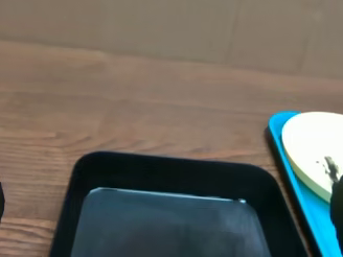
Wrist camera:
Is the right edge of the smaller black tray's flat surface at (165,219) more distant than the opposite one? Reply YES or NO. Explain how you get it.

Normal (right, down, forward): (0.15, -0.78, -0.60)
Result: YES

